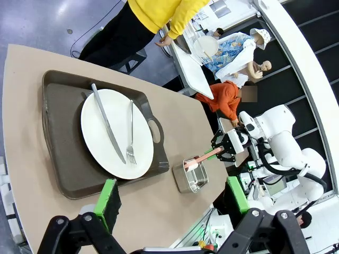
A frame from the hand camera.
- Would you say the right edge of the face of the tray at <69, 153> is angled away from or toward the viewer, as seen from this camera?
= away
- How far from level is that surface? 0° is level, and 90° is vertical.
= 5°
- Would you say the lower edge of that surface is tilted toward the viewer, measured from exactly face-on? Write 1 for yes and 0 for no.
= 1
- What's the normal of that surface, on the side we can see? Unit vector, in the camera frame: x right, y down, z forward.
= (0.77, -0.36, -0.53)
